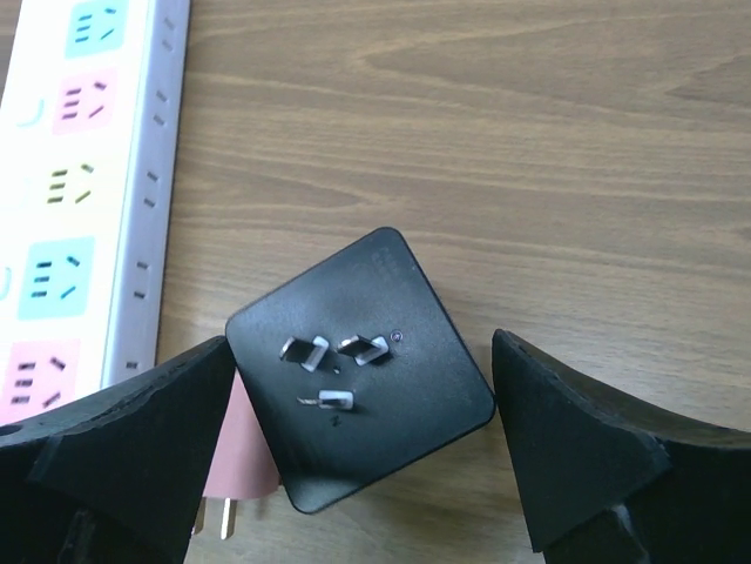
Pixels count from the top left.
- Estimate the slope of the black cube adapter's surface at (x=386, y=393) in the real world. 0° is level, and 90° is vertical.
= 1°.
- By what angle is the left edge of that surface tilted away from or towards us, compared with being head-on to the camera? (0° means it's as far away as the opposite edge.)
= Away by 10°.
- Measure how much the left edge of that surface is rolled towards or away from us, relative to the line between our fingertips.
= Away by 11°.
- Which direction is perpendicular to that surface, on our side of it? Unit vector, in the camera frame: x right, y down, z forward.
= (-0.20, -0.25, -0.95)
